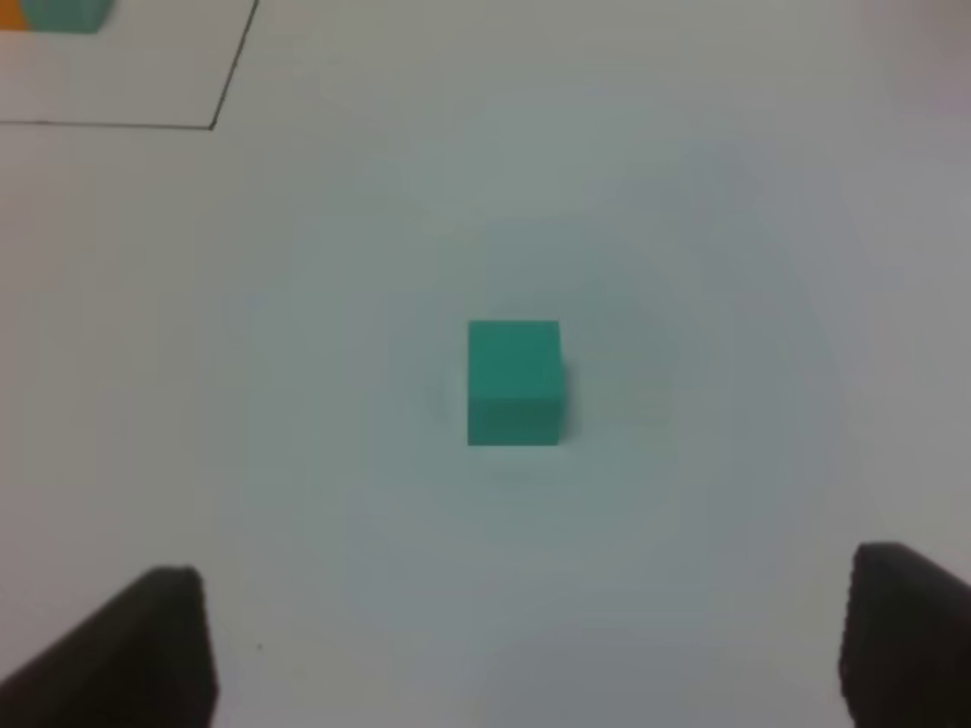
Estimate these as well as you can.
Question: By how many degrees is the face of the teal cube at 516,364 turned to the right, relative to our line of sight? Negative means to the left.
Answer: 4

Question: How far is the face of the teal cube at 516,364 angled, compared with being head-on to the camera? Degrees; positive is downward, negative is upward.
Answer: -35

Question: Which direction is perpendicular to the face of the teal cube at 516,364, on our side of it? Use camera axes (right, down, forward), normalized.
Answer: [0.03, -0.58, -0.82]

